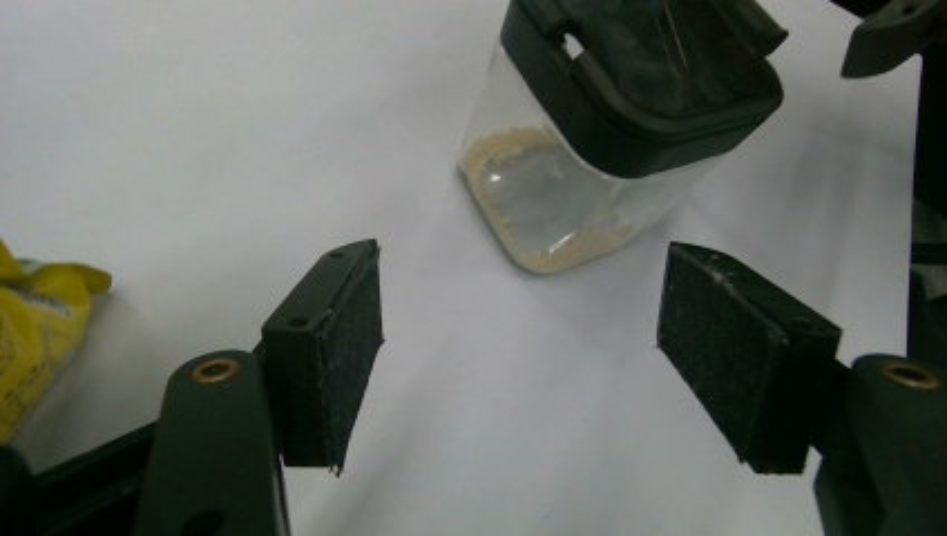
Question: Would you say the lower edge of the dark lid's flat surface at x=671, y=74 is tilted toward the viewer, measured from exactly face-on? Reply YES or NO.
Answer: YES

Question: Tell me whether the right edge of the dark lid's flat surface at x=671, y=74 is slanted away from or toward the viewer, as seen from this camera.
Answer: Away.

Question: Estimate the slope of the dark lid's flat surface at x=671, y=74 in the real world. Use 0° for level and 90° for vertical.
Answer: 2°.

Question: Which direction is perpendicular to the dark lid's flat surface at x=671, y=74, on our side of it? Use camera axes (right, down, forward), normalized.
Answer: (0.26, -0.42, -0.87)

